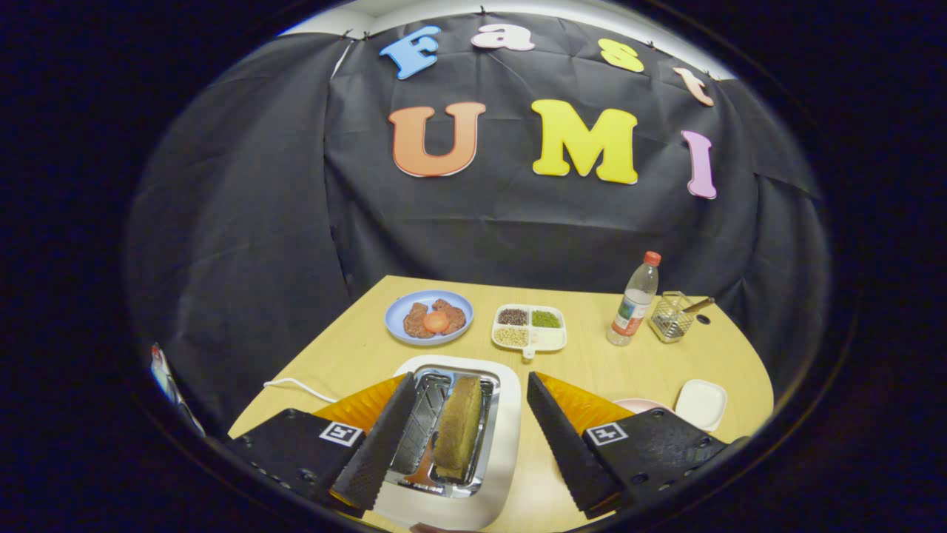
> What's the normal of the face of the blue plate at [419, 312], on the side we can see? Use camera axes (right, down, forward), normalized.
[0.00, -0.89, -0.46]
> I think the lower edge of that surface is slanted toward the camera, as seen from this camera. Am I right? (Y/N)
Y
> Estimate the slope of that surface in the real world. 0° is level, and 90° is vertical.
4°
